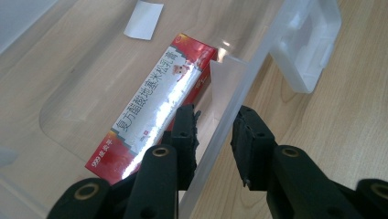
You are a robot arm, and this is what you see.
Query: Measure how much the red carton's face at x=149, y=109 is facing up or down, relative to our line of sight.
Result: up by 19°
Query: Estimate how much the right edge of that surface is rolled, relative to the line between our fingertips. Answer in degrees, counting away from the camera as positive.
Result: -3
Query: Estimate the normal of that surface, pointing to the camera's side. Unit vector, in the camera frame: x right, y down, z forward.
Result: [-0.04, -0.32, -0.95]
